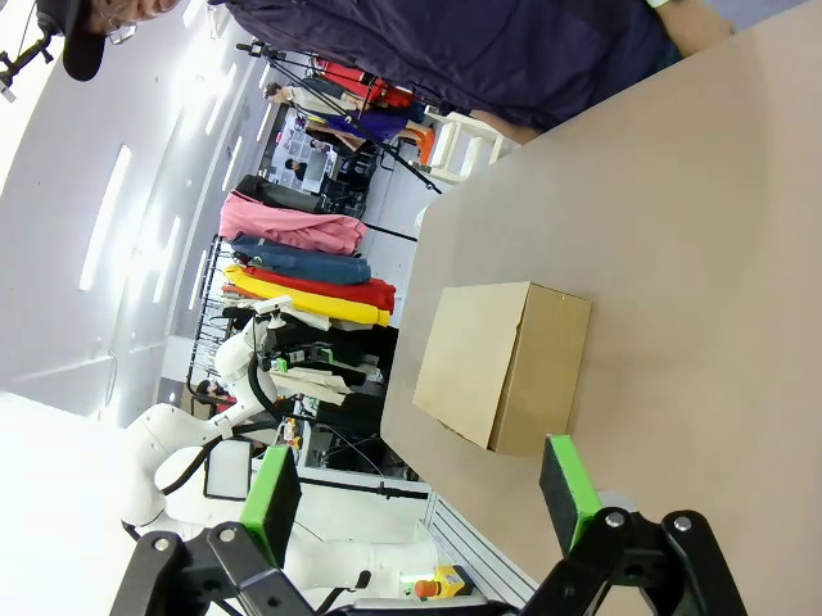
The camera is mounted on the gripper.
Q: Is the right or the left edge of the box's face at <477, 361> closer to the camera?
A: the right edge
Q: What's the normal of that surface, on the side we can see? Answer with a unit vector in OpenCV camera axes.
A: x=-0.93, y=-0.22, z=-0.29
